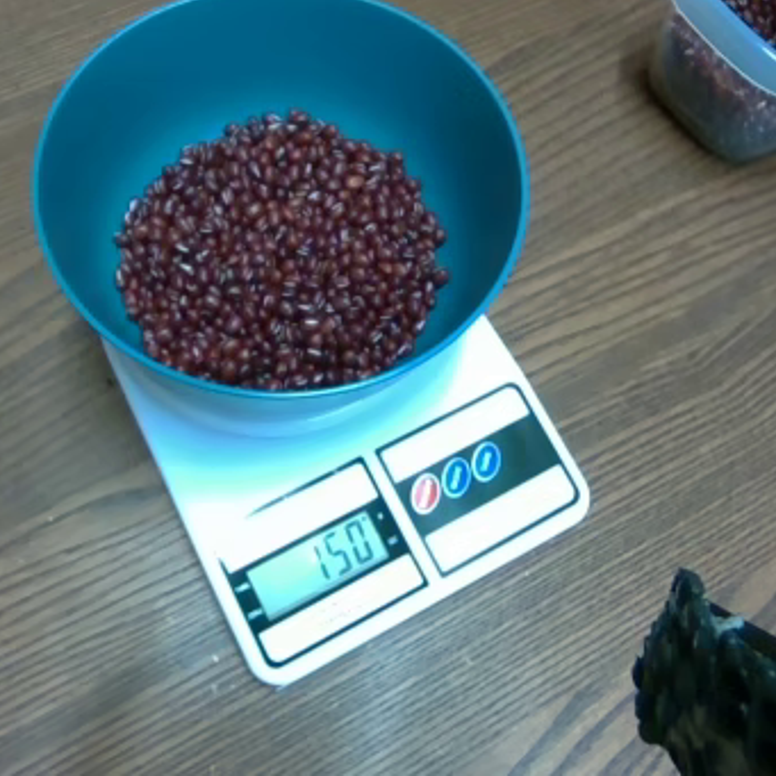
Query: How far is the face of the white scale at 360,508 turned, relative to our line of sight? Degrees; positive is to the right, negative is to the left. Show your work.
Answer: Normal (right, down, forward): (0.17, -0.28, -0.95)
Result: 8
